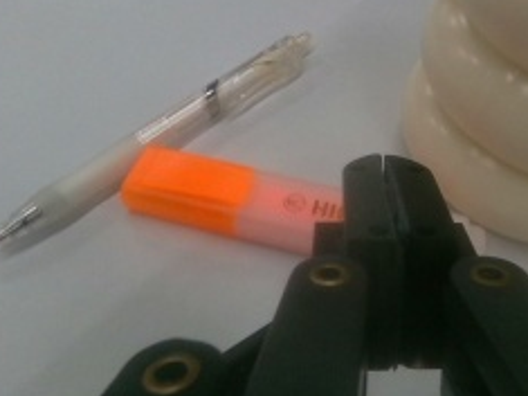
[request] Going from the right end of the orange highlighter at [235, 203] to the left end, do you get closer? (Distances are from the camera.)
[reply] no
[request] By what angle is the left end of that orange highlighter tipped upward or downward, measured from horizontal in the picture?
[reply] 15 degrees up
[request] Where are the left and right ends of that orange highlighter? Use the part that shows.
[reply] [125, 173] and [338, 230]
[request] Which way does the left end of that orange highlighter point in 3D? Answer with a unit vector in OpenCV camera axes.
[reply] [-0.95, -0.26, 0.16]
